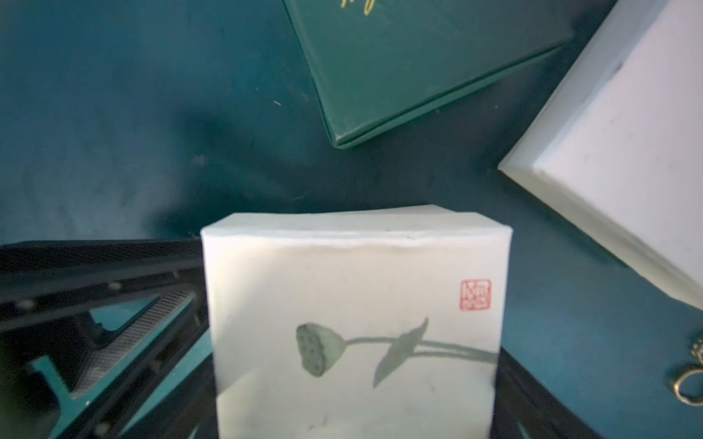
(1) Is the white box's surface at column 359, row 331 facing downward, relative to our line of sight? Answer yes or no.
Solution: yes
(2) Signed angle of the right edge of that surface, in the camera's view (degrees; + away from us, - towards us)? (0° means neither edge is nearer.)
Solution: 4
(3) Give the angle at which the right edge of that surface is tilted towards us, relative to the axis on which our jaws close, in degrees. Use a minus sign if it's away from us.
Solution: -2
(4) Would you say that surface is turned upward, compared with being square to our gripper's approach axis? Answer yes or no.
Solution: yes
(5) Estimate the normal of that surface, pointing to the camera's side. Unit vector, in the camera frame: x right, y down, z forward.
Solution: [0.03, 0.15, -0.99]
